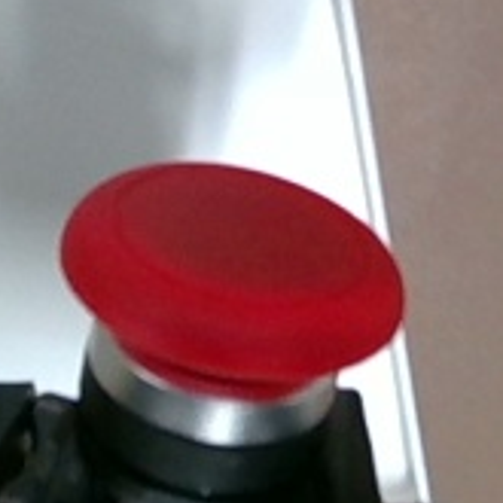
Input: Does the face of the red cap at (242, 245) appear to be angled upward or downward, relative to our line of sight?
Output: upward
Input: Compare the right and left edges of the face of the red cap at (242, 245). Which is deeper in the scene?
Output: the right edge
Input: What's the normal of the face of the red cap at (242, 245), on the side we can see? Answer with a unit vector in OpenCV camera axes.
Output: (0.16, -0.81, -0.56)
